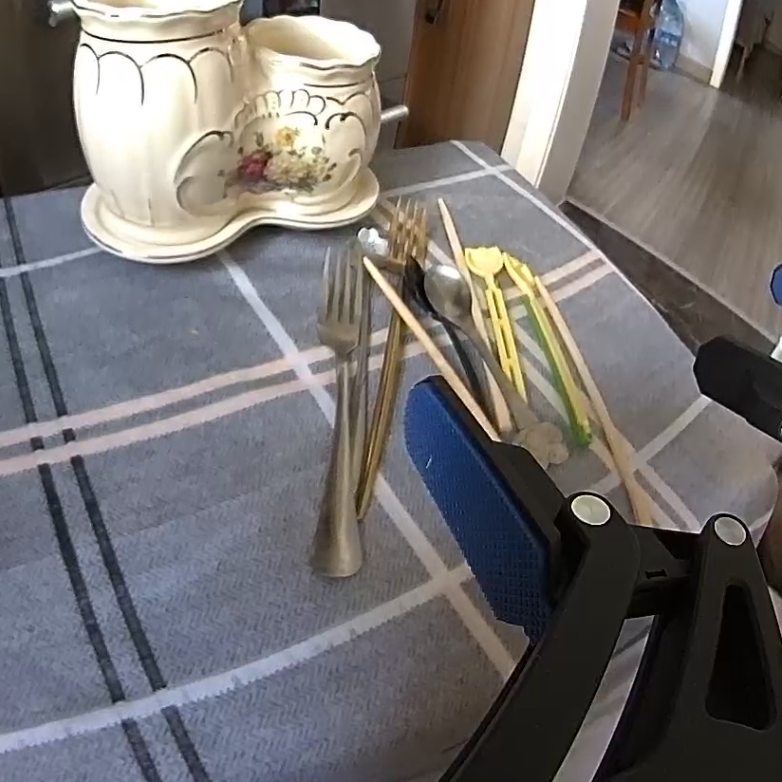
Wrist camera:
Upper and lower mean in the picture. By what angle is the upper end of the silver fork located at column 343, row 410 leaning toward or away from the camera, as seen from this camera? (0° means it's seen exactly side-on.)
40° away
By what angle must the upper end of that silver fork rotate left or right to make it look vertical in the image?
0°
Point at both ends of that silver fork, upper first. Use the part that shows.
column 338, row 242 and column 337, row 577
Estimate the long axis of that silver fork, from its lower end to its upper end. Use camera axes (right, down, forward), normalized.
x=-0.08, y=-0.79, z=0.61
